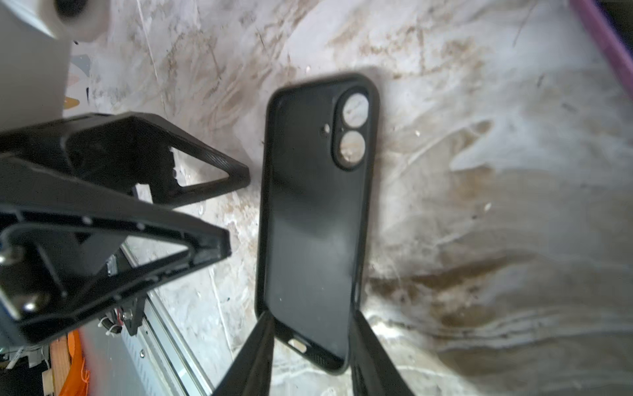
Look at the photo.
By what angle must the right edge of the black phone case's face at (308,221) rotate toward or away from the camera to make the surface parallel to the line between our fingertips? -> turn it away from the camera by 35 deg
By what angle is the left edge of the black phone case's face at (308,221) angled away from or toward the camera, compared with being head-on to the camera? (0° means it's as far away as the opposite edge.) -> away from the camera by 35 deg
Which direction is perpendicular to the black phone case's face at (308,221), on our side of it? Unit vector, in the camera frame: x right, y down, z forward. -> (-0.54, 0.05, -0.84)
